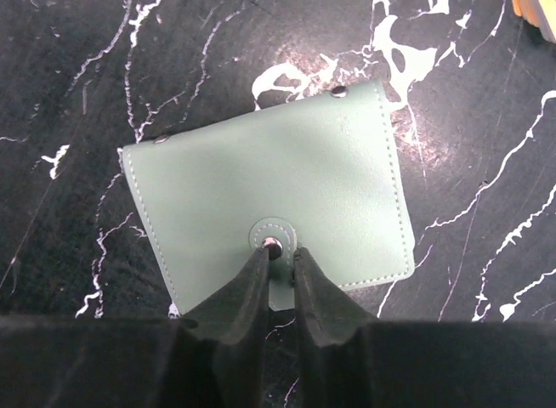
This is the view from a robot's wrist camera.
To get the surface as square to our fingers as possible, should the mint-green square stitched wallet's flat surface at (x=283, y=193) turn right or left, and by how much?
turn it 2 degrees right
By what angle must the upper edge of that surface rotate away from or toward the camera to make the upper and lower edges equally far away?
turn it 12 degrees away from the camera
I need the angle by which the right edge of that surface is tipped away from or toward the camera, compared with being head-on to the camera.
1 degree toward
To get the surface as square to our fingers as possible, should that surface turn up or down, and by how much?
turn it 36 degrees down
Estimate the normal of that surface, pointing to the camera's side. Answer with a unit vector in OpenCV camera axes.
[-0.03, 0.24, -0.97]
